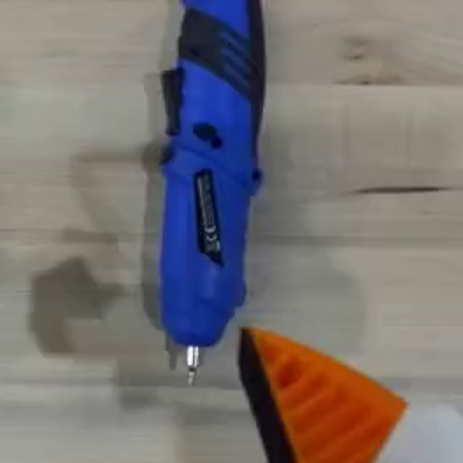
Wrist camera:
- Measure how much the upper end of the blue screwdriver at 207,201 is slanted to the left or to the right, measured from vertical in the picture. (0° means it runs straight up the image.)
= to the right by 5 degrees
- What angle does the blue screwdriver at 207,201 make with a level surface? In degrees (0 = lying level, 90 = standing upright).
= 3 degrees
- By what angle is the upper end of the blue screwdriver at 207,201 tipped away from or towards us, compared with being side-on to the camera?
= away from us by 4 degrees
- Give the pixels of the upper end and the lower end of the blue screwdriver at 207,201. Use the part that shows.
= 225,0 and 190,383
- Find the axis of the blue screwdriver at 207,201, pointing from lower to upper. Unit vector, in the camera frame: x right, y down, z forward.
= x=0.08, y=-1.00, z=0.02
